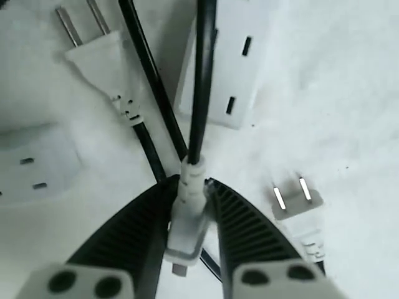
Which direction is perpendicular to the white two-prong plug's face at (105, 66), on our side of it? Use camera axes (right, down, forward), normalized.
(0.03, 0.35, -0.94)
